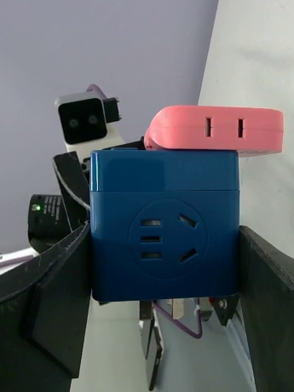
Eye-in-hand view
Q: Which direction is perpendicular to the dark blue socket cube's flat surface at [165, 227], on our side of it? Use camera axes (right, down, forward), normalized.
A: (0.04, 0.10, -0.99)
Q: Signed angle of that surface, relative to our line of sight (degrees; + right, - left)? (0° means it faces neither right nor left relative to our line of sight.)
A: 5
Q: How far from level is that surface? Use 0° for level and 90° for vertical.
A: 81°
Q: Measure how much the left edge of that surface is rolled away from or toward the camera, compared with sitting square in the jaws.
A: Toward the camera by 6°
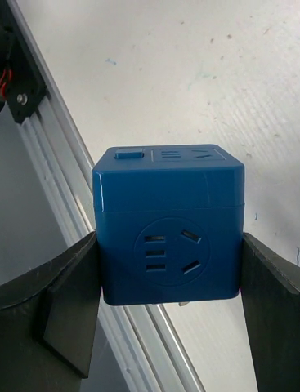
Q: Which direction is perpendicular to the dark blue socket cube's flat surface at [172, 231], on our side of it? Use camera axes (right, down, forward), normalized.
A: (0.02, 0.19, -0.98)
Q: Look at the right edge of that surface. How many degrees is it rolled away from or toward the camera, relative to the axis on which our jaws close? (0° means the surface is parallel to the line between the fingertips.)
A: Away from the camera by 6°
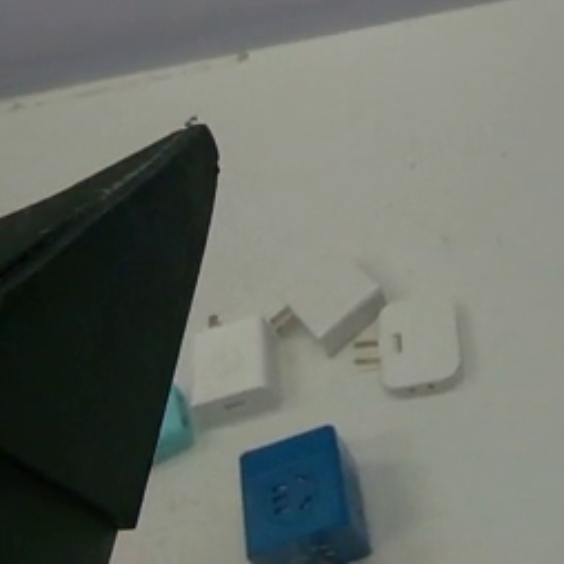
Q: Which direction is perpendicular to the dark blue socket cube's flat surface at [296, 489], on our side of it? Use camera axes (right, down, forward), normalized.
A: (-0.34, -0.50, -0.79)
